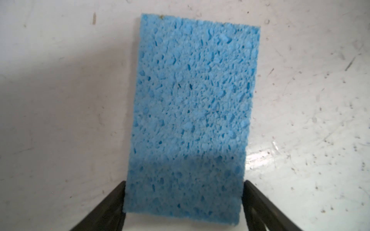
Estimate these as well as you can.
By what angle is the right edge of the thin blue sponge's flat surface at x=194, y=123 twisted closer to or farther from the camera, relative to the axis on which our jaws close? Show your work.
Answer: Normal (right, down, forward): [-0.01, 0.04, -1.00]
Line between the fingertips: [1.00, 0.00, 0.02]
Result: 1° closer.
